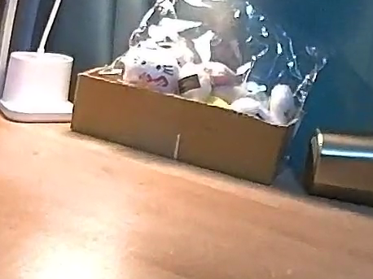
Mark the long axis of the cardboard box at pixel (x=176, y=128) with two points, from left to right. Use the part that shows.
(x=70, y=98) and (x=283, y=160)
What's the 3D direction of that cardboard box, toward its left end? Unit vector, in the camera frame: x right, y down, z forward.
(-0.91, -0.28, 0.29)
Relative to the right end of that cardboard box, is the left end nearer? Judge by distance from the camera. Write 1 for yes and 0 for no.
0
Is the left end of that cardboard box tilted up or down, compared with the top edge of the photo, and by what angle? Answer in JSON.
{"direction": "up", "degrees": 16}
